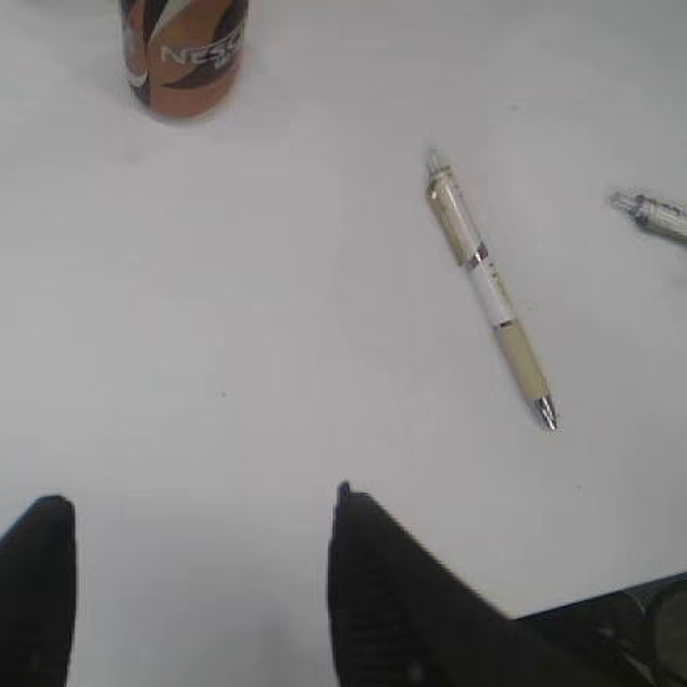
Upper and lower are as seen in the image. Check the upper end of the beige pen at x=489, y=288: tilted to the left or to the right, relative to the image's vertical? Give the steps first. Ends: upper x=425, y=153; lower x=556, y=429
Result: to the left
